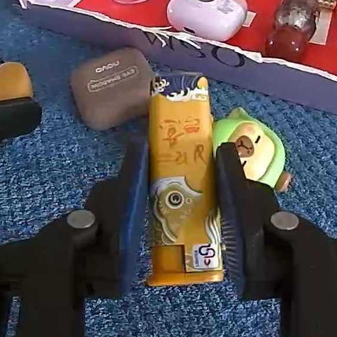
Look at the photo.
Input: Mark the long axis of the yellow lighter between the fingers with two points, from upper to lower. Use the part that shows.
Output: (178, 72) and (188, 285)
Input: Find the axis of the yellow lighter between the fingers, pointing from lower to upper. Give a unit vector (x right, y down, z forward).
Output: x=-0.03, y=-0.97, z=0.25
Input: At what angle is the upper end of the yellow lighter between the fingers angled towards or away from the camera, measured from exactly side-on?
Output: Away by 14 deg
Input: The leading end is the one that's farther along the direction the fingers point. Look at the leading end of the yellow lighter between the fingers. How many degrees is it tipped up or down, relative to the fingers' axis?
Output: Up by 44 deg
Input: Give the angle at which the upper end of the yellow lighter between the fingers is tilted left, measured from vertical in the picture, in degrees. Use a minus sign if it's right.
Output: 3
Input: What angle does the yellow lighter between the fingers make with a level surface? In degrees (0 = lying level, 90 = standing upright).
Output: 13 deg
